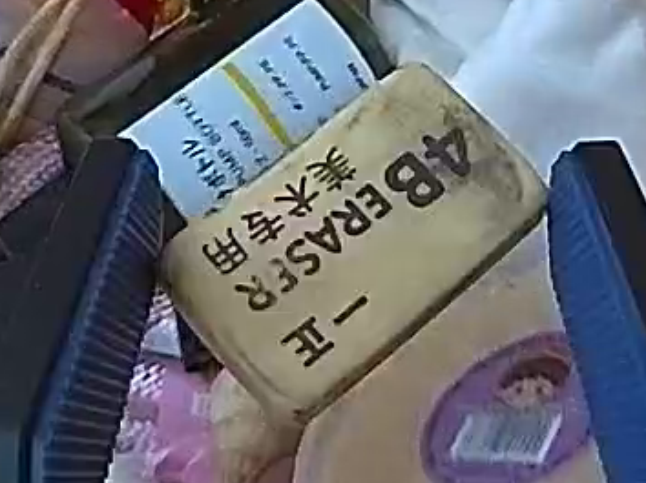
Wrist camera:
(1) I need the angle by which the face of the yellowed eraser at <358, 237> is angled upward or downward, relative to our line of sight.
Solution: 16 degrees up
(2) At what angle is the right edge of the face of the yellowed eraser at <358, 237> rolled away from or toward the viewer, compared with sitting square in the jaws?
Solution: 7 degrees away
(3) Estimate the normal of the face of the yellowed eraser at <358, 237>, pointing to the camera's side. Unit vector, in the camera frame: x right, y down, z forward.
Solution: x=0.10, y=-0.27, z=-0.96
